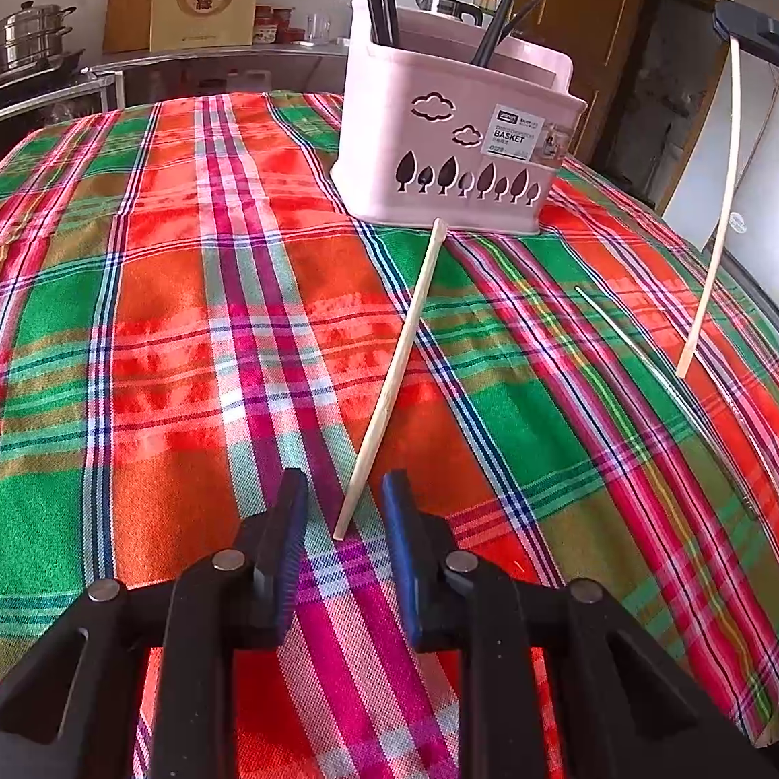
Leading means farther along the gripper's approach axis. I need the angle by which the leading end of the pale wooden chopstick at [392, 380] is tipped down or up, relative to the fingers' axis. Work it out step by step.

Ends: upper [442, 219]; lower [337, 540]
Axis, lower to upper (right, down, forward): (0.25, -0.75, 0.61)
Fingers: (-0.11, -0.30, 0.95)
Result: Up by 35 degrees

